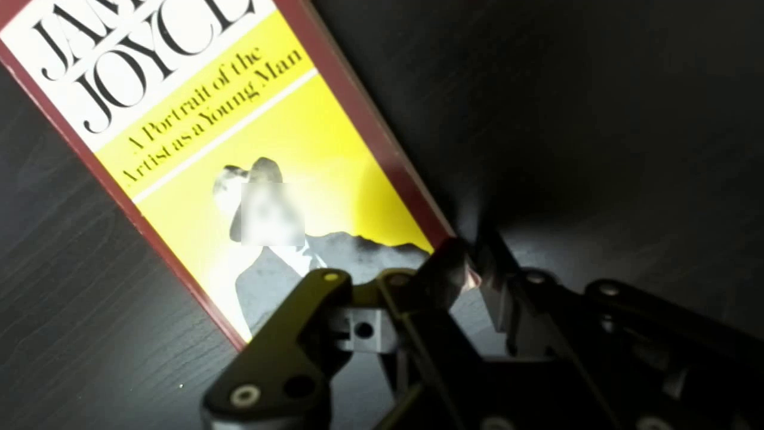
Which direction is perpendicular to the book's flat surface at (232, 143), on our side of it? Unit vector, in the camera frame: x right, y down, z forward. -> [-0.13, 0.32, -0.94]
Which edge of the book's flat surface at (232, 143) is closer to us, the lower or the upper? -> upper
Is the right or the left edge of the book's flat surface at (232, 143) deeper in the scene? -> left
